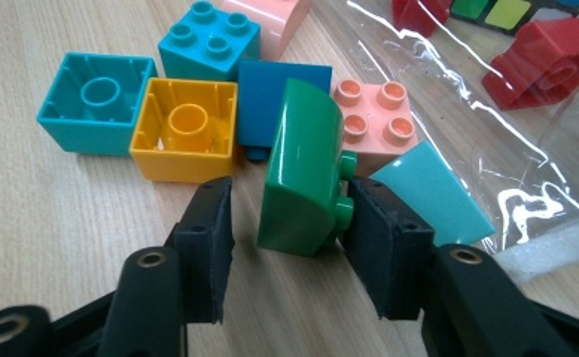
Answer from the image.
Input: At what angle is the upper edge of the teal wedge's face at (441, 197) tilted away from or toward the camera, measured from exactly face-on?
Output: 3 degrees away from the camera
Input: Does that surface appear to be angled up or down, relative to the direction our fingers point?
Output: up
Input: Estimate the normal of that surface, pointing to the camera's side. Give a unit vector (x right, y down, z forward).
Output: (-0.49, -0.11, -0.86)
